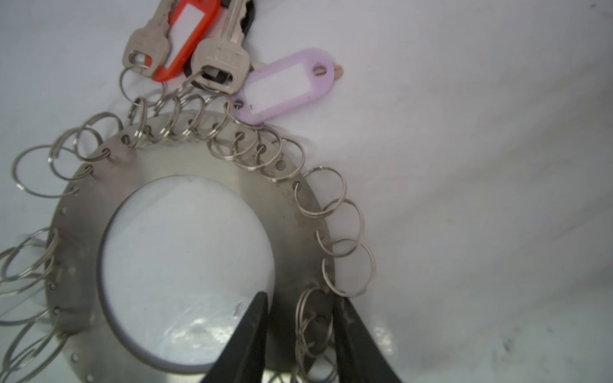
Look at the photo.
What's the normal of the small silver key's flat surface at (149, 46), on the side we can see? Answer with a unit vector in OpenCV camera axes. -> [-0.01, -0.03, -1.00]
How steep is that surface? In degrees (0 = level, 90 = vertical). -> 3 degrees
